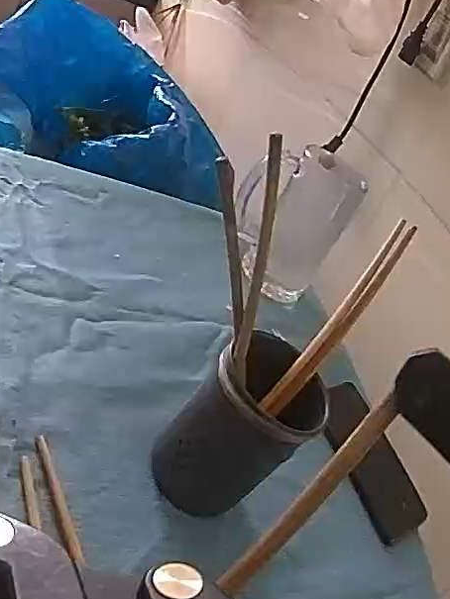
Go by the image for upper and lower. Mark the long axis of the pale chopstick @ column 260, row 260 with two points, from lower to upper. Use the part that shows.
column 231, row 385 and column 278, row 133
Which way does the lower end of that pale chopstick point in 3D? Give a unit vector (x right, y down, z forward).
x=-0.17, y=0.86, z=0.49
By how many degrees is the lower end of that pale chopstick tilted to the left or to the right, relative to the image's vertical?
left by 11°
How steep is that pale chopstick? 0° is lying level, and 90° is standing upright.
67°
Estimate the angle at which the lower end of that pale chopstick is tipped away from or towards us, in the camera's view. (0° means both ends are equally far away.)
away by 26°
